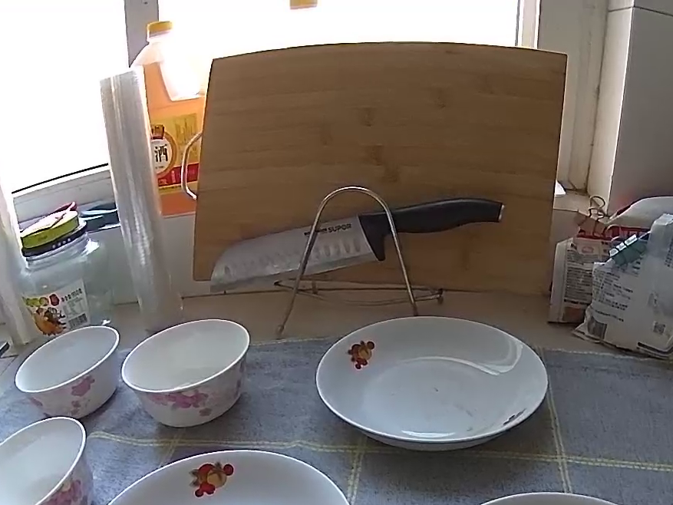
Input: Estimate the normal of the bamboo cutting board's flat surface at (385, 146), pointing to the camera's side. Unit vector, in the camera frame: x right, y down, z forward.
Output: [-0.27, -0.02, -0.96]
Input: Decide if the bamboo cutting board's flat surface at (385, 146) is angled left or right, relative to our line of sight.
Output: Left.
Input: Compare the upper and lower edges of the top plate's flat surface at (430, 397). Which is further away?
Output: Upper.
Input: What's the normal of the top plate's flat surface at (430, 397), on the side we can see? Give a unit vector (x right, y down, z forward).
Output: [-0.09, -0.93, -0.37]
